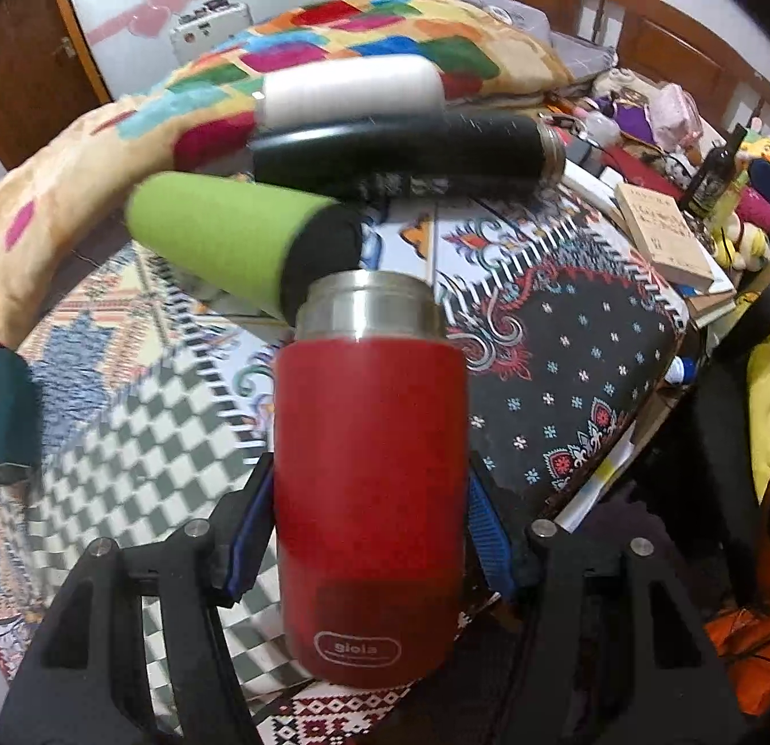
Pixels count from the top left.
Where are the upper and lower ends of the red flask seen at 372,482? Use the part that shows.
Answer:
372,271 and 372,687
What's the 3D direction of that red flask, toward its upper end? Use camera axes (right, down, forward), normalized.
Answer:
[0.00, -0.99, 0.15]
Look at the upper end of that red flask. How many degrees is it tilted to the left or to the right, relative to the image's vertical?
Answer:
0°
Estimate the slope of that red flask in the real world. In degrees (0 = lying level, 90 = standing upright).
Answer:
16°
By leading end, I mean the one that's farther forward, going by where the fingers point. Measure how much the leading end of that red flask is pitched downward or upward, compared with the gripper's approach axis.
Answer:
Upward by 66°
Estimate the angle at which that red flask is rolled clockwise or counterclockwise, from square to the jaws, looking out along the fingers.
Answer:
0°
